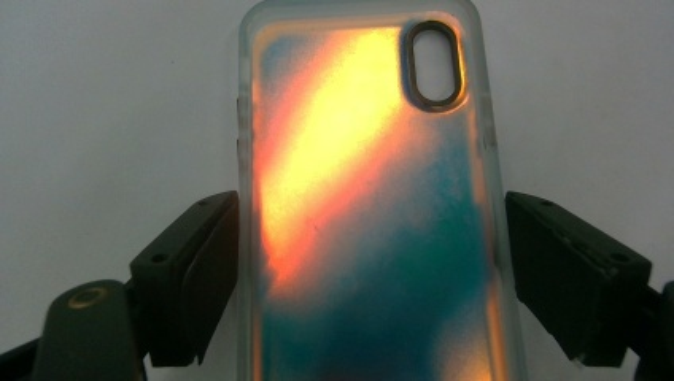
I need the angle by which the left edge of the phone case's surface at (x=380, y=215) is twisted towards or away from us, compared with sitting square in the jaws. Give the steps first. Normal (right, down, forward): x=-0.04, y=-0.10, z=-0.99
Line between the fingertips: x=1.00, y=0.00, z=0.00
Result: away from us by 2 deg
